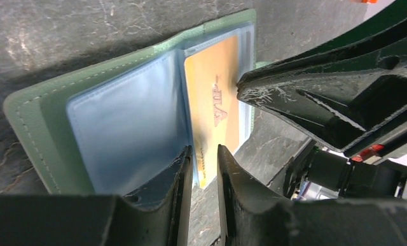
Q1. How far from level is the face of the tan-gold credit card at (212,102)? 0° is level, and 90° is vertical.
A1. 4 degrees

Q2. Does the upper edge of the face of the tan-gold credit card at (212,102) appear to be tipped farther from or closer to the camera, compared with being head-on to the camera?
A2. closer

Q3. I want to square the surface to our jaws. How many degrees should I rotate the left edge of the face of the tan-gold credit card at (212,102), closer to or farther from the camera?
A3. turn it farther from the camera by 54 degrees

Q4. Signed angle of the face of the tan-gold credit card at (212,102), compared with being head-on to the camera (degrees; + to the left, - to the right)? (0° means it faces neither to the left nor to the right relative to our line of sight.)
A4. -57

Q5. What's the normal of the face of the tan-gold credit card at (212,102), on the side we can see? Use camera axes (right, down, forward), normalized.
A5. [0.81, 0.24, -0.54]

